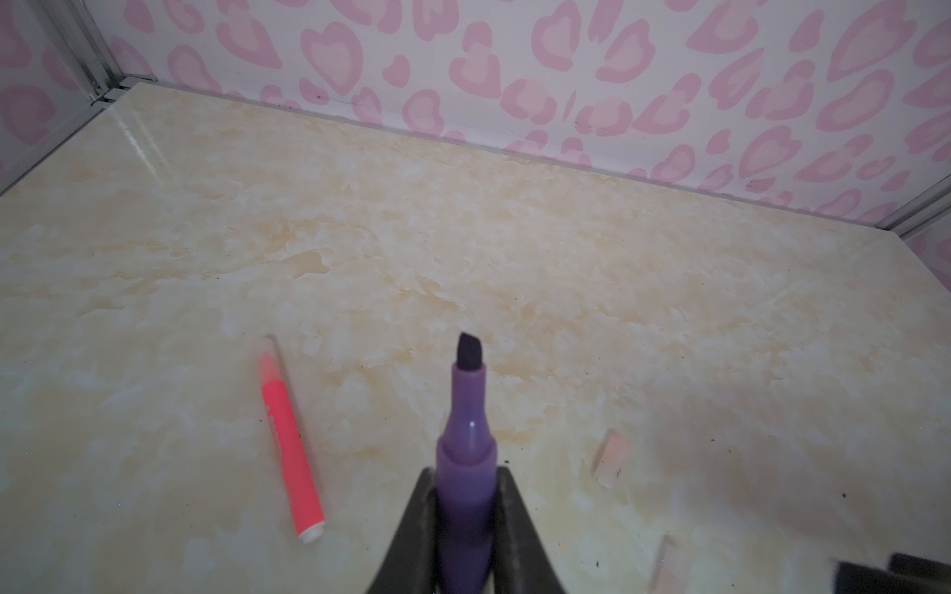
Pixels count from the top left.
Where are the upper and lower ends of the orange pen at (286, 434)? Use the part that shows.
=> (261, 338) and (314, 539)
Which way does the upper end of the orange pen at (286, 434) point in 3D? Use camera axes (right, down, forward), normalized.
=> (-0.51, -0.74, 0.43)
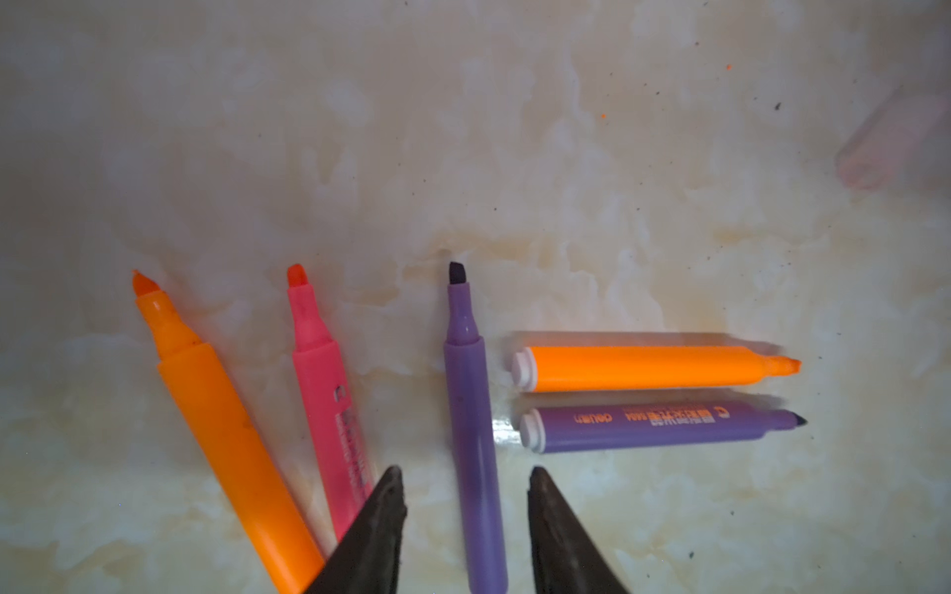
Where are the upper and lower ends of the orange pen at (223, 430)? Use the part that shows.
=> (137, 270) and (307, 586)
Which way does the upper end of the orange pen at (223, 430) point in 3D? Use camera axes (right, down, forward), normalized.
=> (-0.41, -0.90, -0.14)
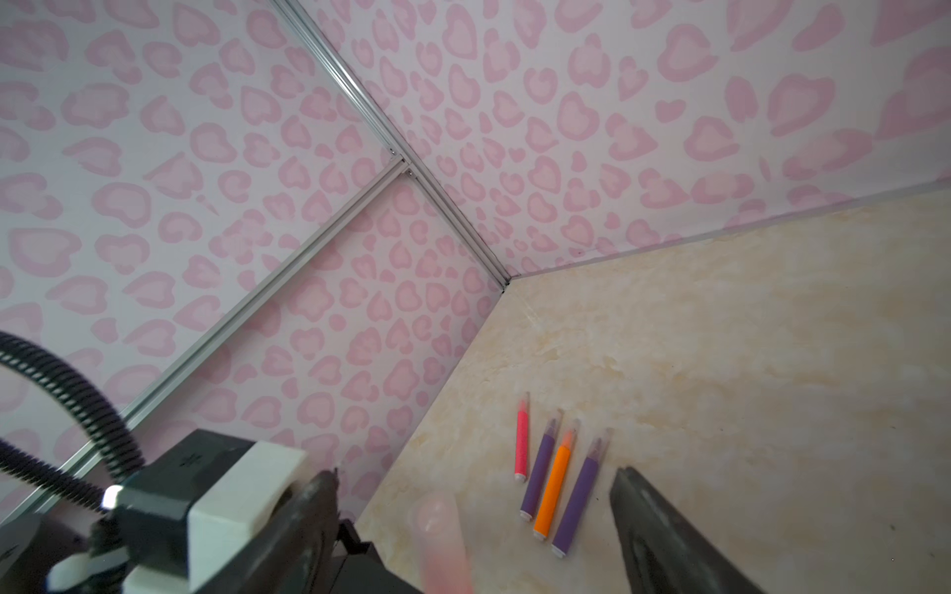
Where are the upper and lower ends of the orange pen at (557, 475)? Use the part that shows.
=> (574, 417) and (538, 538)
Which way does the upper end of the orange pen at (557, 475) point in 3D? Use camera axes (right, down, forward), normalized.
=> (0.45, -0.67, 0.59)
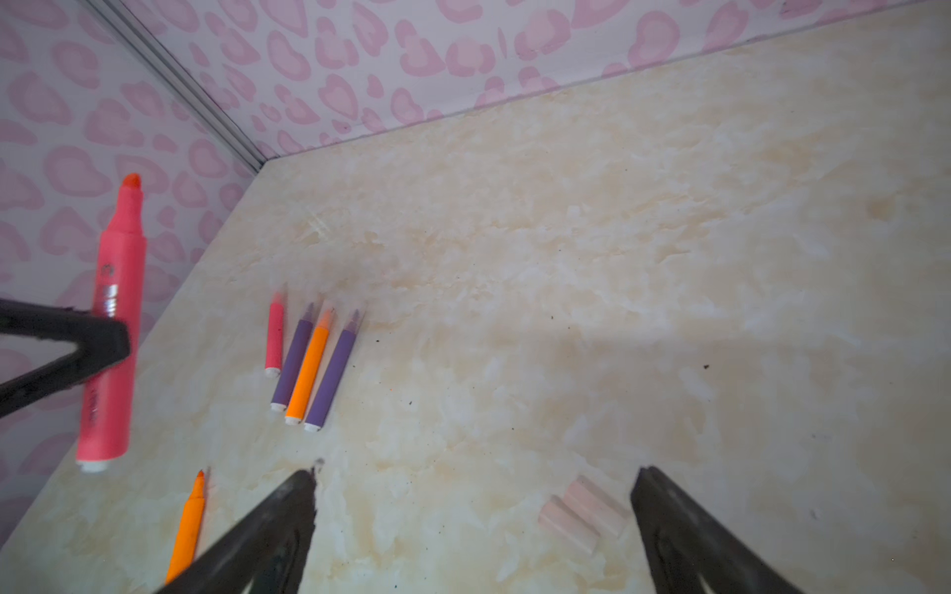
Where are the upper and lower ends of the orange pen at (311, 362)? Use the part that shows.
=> (330, 305) and (291, 424)
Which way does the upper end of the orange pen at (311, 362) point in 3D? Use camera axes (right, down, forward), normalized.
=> (0.06, -0.84, 0.54)
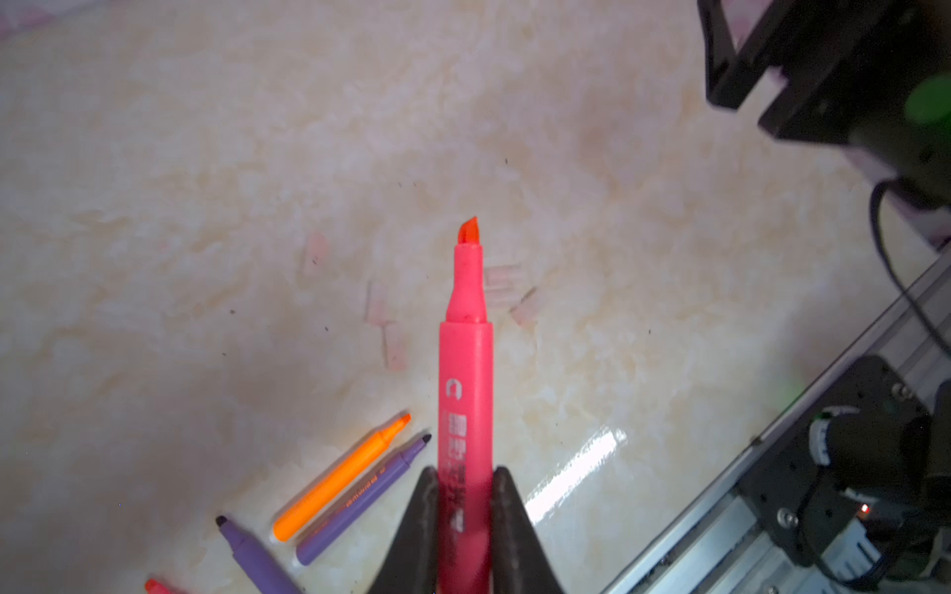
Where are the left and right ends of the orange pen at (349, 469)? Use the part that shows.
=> (274, 537) and (410, 415)
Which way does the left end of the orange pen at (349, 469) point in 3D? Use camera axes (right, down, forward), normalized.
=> (-0.75, 0.60, -0.27)
